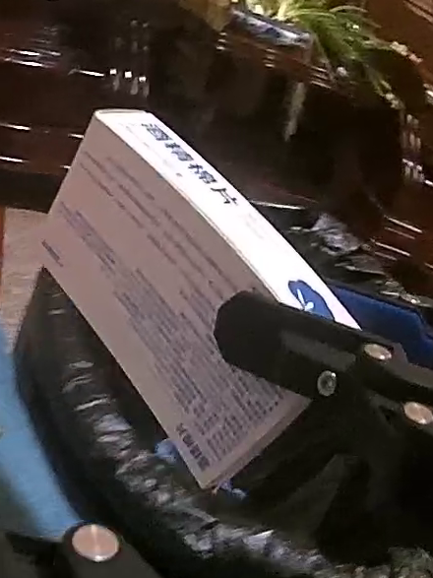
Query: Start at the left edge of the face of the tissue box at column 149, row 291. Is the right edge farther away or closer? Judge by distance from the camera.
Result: Closer.
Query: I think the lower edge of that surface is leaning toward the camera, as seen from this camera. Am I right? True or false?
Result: False.
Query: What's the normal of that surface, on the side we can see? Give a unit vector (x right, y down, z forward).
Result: x=-0.43, y=0.14, z=-0.89
